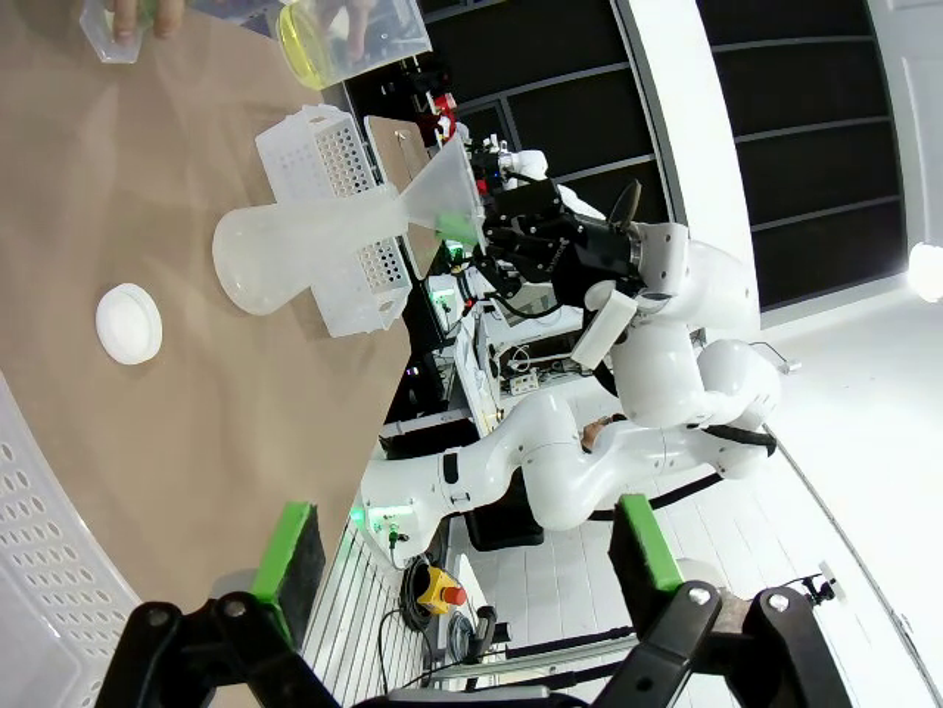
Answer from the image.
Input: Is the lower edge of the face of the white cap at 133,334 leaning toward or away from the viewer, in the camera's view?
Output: toward
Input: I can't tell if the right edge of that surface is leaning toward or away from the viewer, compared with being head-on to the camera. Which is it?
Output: away
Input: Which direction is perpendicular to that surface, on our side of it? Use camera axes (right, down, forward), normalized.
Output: (0.95, -0.23, -0.20)
